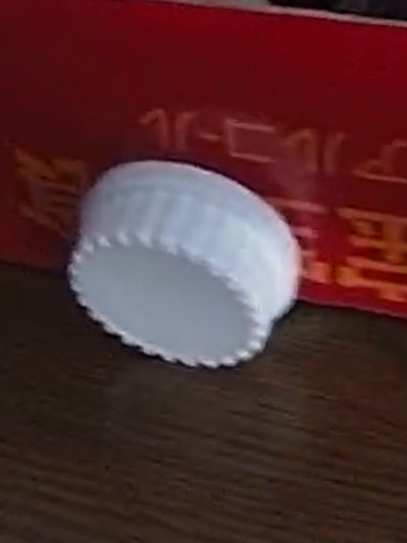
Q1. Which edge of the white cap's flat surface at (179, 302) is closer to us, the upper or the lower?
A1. Upper.

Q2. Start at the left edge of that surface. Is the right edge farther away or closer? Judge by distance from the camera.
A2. Closer.

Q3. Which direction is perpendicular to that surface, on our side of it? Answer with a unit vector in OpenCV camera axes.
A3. [-0.31, 0.69, -0.65]

